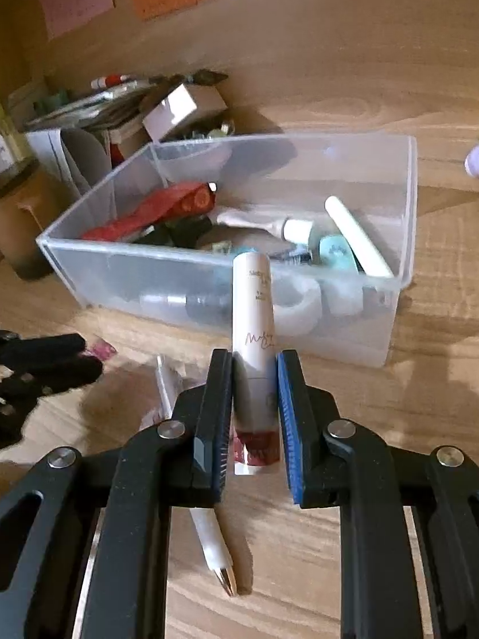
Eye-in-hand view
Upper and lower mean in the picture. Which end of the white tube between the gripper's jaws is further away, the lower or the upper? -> Upper.
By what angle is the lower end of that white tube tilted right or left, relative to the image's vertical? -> 3 degrees right.
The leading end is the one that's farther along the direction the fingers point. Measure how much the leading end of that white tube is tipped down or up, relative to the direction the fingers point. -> 47 degrees up.
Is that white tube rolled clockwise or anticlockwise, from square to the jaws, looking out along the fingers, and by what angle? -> 4 degrees anticlockwise.
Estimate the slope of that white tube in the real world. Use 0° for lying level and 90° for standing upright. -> 20 degrees.
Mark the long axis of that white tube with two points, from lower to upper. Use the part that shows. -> (x=261, y=474) and (x=248, y=252)
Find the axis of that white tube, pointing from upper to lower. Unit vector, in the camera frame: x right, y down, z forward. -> (0.04, 0.93, -0.35)
